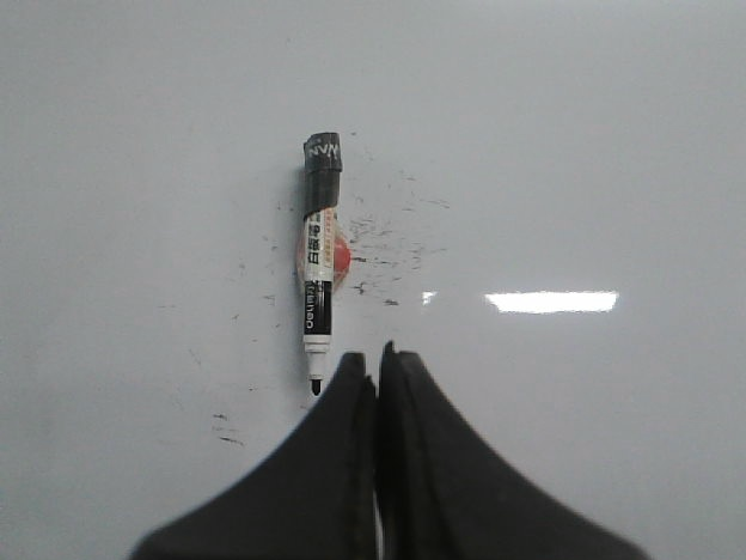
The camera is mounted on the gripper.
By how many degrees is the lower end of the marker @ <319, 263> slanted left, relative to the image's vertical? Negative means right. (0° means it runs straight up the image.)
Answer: 2
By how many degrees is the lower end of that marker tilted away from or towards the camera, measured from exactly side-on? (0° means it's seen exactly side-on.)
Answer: towards the camera by 6°
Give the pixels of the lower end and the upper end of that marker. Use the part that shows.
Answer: <315, 394> and <323, 132>
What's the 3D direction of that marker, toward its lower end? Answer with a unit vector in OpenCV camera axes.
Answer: (-0.02, 1.00, -0.08)
